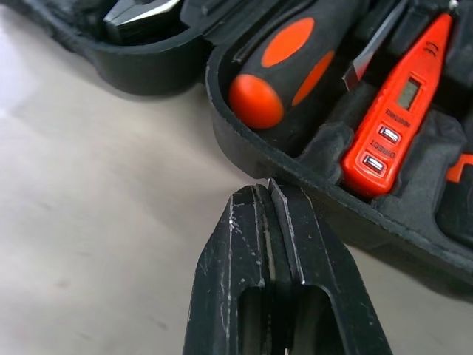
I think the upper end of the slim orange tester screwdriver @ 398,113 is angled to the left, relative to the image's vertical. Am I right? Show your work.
Ends: upper 450,13; lower 356,192
Result: No.

